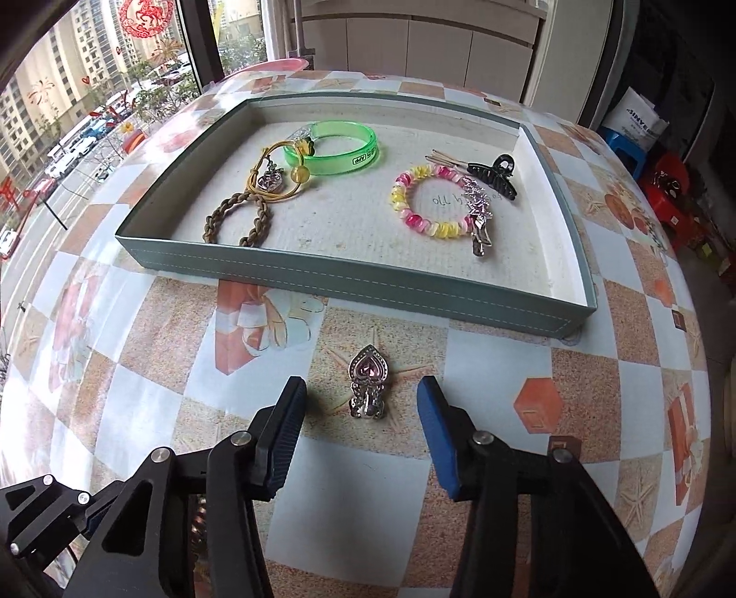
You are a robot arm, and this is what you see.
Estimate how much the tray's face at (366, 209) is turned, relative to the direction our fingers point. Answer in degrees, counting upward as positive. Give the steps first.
Normal (right, down, forward): x=0.01, y=-0.49, z=-0.87
Fingers: x=-0.03, y=-0.20, z=0.98
Result: 41
